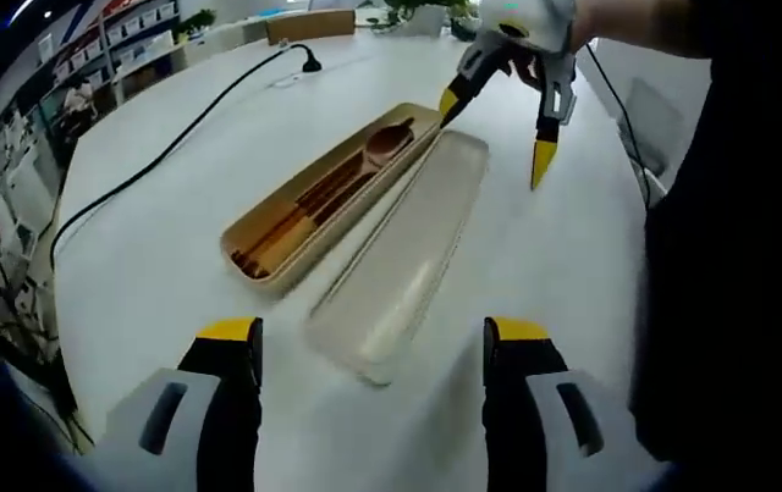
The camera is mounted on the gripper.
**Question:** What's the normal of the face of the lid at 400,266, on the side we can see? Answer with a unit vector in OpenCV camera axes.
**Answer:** [0.06, -0.56, -0.82]

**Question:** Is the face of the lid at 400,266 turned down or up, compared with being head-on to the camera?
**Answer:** up

